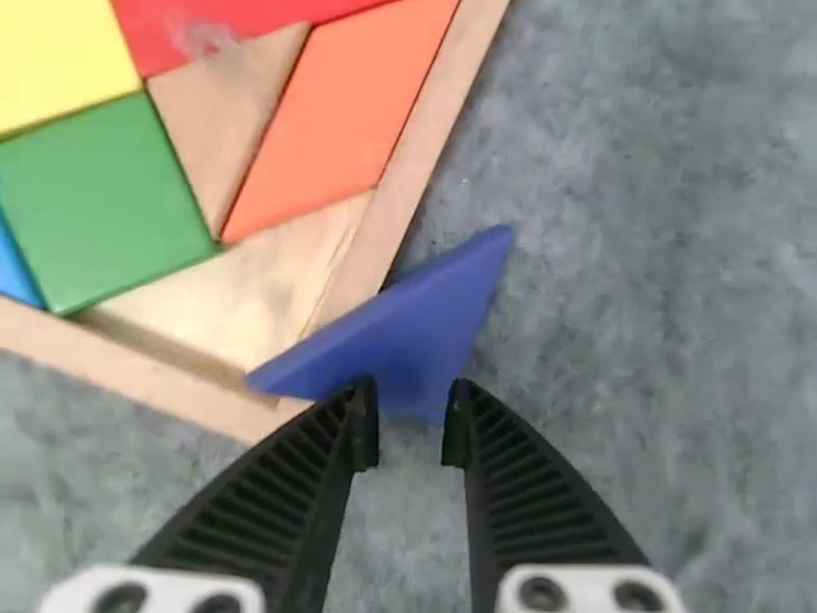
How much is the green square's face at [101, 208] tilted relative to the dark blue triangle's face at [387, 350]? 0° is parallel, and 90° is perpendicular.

18°

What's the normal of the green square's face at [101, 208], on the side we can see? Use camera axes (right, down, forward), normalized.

(0.12, 0.08, -0.99)

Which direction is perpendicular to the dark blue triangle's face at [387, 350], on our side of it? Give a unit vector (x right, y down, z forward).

(0.24, 0.36, -0.90)

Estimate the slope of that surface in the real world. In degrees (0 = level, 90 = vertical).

19°

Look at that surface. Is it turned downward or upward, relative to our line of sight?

down

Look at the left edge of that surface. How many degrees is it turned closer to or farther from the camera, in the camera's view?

13° closer

